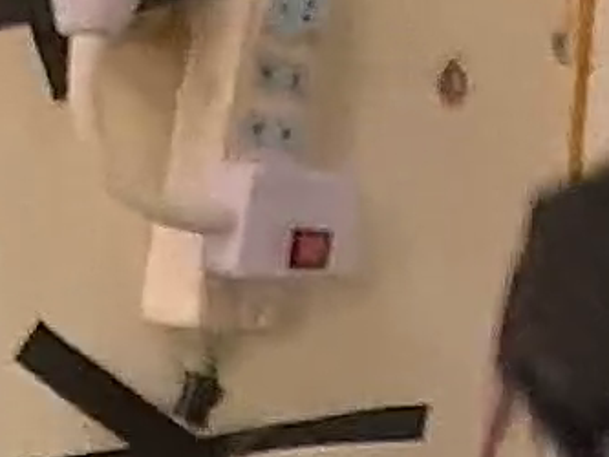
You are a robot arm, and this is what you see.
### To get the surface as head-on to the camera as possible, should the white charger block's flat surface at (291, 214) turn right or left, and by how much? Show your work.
Normal (right, down, forward): (0.73, 0.09, -0.68)
Result: turn it 47 deg left

